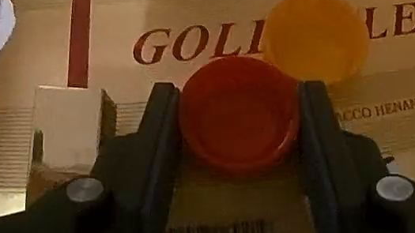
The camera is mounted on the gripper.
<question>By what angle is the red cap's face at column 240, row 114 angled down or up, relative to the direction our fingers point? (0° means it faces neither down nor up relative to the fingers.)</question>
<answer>Up by 36°.</answer>
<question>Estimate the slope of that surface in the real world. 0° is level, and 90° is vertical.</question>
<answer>14°.</answer>
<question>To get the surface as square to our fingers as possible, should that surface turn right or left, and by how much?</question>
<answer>Turn it left by 1°.</answer>
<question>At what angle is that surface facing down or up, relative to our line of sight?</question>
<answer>Up by 4°.</answer>
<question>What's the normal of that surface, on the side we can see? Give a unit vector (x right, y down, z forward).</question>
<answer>x=-0.04, y=-0.07, z=-1.00</answer>
